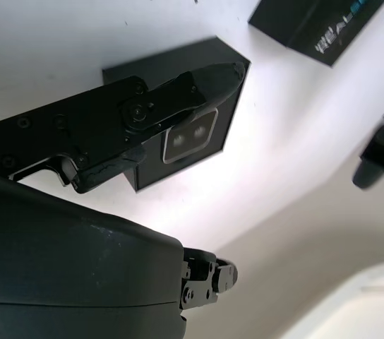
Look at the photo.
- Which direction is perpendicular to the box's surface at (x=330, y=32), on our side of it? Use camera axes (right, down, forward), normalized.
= x=0.52, y=0.69, z=-0.51
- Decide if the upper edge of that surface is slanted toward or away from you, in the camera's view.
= toward me
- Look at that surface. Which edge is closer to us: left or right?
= the left edge
